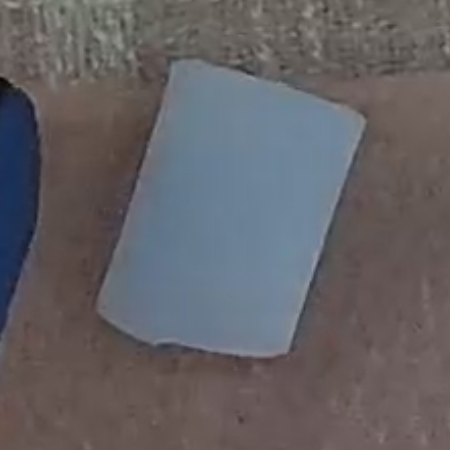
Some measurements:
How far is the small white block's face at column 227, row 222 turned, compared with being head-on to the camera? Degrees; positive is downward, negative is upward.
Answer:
2
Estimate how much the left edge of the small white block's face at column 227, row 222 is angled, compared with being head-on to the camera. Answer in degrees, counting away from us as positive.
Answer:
-5
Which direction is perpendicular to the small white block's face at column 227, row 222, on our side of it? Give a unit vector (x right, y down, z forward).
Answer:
[0.09, 0.03, -1.00]
